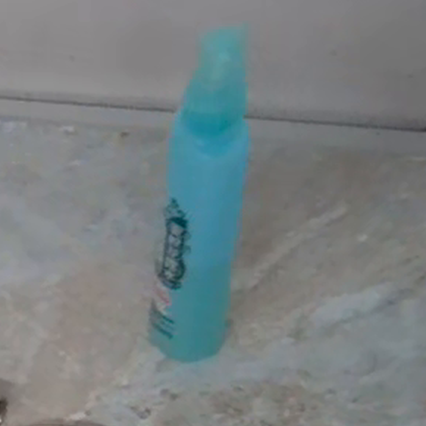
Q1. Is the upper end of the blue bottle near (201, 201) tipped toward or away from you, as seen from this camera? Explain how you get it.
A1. Ends: upper (222, 28); lower (183, 360)
Axis, lower to upper (right, down, forward): [0.03, -0.69, -0.72]
Result: Toward.

